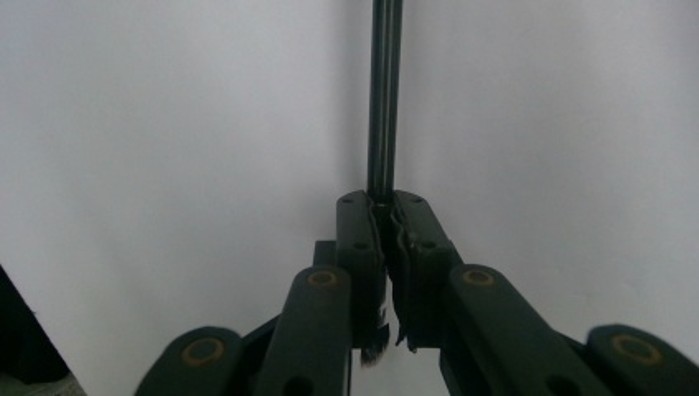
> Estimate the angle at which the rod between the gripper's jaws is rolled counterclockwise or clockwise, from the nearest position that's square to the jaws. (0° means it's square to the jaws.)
1° CW
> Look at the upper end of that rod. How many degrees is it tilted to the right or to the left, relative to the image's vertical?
2° right
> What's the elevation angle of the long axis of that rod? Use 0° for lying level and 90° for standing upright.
4°
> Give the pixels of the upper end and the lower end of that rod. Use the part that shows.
(x=388, y=0) and (x=379, y=203)
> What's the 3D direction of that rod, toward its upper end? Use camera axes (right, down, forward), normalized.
(0.02, -0.96, -0.27)
